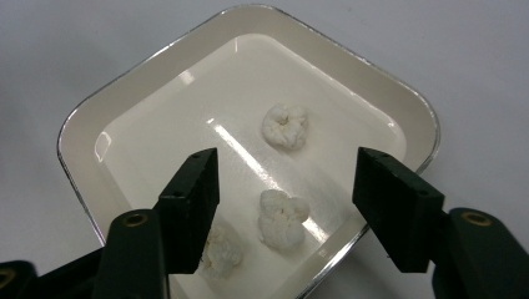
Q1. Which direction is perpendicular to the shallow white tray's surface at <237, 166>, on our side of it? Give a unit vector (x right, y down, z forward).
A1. x=-0.13, y=-0.49, z=-0.86

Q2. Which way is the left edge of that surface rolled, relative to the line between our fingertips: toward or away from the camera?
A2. away

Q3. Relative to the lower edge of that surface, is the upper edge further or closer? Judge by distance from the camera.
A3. further

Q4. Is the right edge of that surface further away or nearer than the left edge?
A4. nearer

